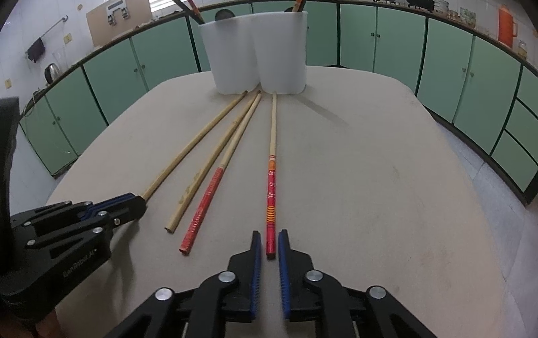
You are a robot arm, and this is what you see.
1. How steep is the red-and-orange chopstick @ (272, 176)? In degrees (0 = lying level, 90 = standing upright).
0°.
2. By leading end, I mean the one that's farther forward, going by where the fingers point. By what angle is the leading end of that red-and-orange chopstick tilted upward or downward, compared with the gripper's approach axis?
32° up.
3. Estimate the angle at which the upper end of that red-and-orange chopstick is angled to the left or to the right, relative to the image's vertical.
2° right.
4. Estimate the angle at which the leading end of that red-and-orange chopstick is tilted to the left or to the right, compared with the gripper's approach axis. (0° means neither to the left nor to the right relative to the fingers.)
2° right.
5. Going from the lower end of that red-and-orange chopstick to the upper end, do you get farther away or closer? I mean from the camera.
Farther away.
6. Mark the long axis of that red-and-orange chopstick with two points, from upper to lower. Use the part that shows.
(274, 93) and (269, 259)
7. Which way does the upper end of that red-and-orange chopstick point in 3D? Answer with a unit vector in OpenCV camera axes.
x=0.03, y=-0.68, z=0.73
